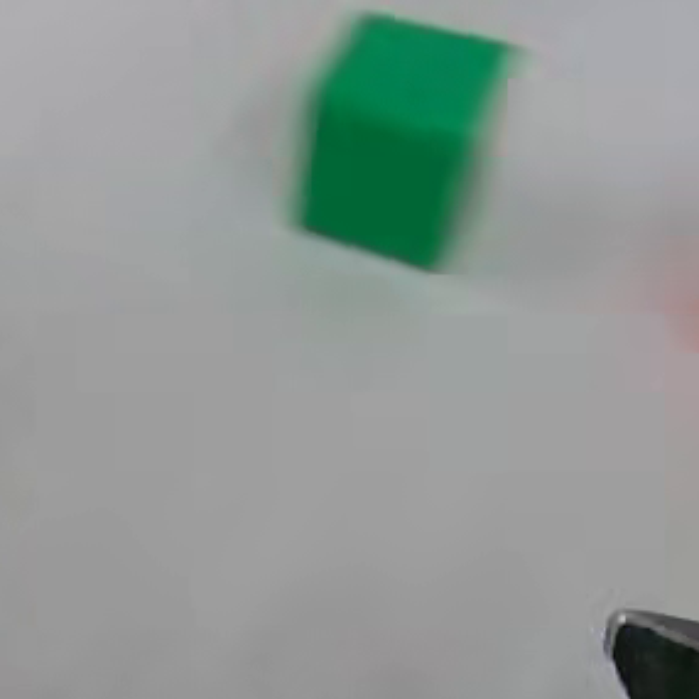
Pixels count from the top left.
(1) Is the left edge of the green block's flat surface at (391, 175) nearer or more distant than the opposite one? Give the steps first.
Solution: Normal (right, down, forward): (-0.33, 0.56, -0.76)
Result: More distant.
